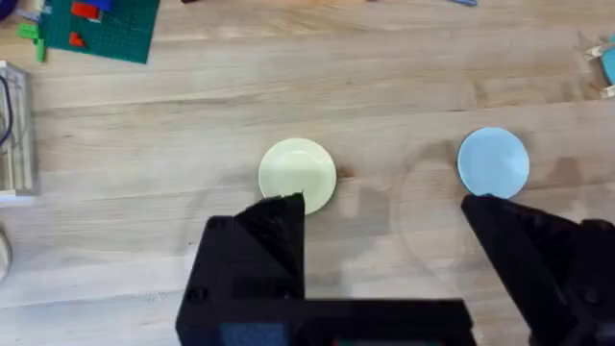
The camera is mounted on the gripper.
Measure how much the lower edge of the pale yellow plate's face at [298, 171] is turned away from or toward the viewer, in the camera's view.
4 degrees toward
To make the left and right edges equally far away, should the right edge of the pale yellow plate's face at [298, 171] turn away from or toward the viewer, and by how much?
0 degrees
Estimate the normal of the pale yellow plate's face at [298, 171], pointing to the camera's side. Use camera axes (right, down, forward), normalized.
[0.03, -0.07, -1.00]
